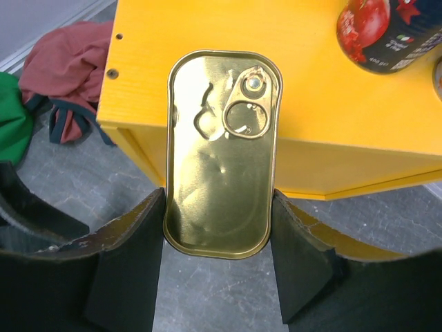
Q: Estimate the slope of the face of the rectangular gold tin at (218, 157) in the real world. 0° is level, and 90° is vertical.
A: 17°
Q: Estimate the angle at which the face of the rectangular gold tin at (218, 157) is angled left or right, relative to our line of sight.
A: left by 2°
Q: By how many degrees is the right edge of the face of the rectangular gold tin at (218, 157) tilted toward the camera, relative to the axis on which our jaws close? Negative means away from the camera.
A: 2
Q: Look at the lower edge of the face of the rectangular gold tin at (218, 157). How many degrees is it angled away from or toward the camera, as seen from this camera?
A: away from the camera by 1°
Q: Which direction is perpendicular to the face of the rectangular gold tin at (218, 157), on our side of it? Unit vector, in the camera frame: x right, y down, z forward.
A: (-0.03, 0.06, -1.00)
